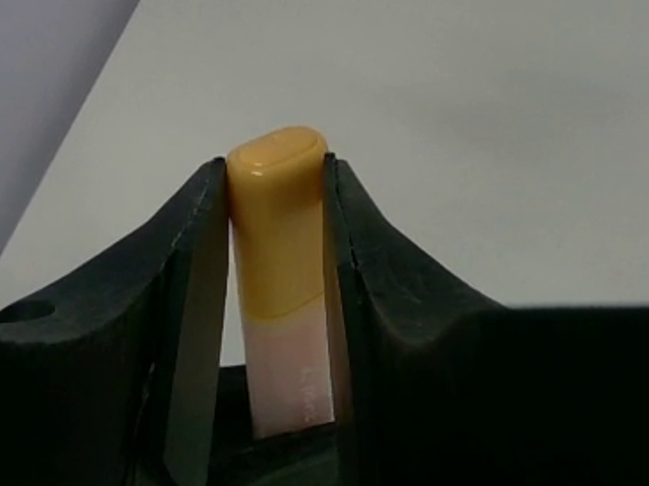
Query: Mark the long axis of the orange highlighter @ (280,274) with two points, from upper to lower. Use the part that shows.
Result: (270,128) and (292,434)
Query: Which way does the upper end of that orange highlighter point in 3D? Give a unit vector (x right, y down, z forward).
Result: [-0.02, -0.77, -0.63]
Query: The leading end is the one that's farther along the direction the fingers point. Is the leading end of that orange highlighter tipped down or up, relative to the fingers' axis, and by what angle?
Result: up by 67 degrees
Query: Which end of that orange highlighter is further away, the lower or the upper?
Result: the lower end
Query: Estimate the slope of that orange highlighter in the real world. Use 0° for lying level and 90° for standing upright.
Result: 45 degrees
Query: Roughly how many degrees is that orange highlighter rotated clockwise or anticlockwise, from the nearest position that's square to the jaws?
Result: anticlockwise by 2 degrees
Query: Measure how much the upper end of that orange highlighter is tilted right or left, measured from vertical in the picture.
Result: left by 4 degrees
